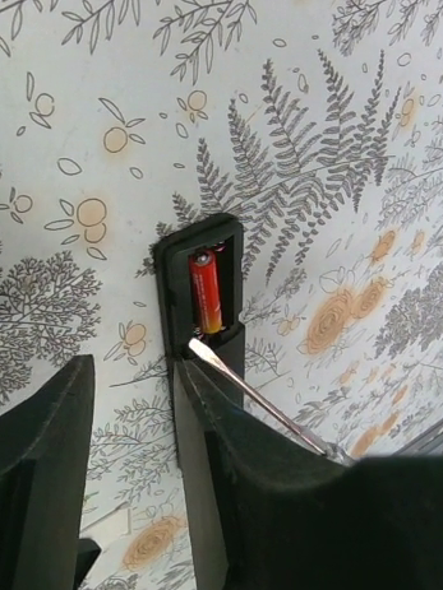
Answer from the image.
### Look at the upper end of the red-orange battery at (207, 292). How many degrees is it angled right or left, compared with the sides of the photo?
left by 8°

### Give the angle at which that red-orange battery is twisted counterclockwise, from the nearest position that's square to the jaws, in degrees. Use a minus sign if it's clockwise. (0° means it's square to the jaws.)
11

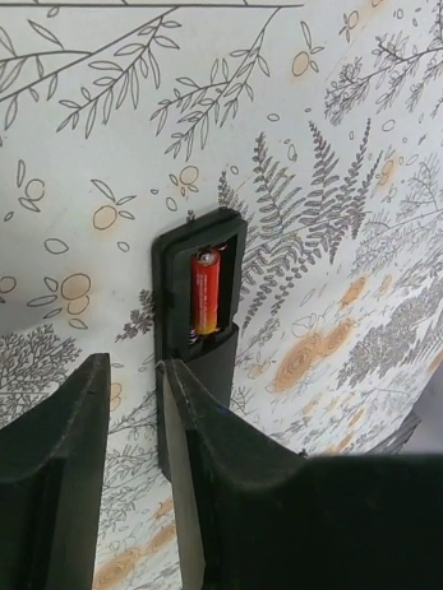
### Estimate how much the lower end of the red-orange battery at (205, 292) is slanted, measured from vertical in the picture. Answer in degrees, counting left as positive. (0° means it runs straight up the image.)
1

